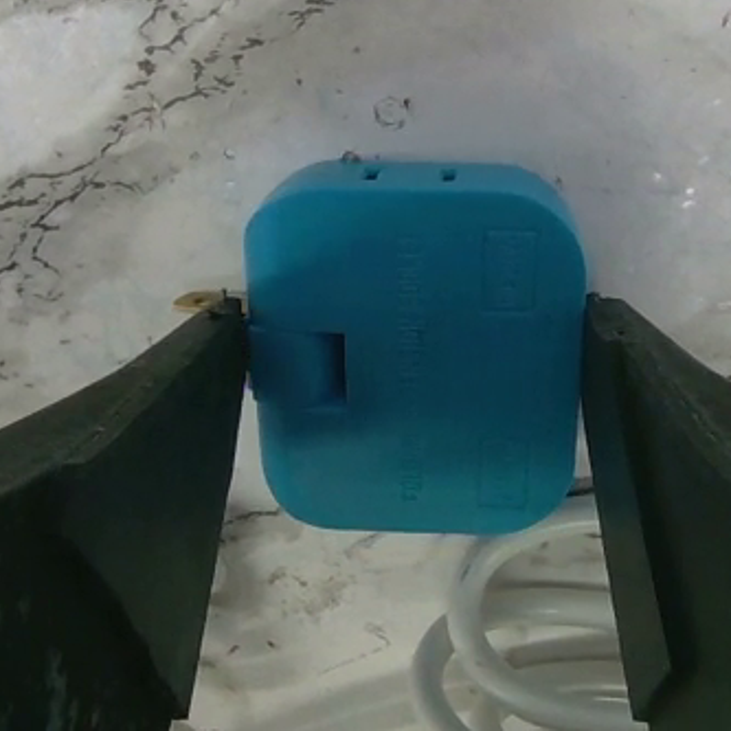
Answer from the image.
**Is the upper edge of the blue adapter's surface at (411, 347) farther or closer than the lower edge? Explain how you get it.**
Normal (right, down, forward): x=-0.16, y=0.46, z=-0.88
Result: Closer

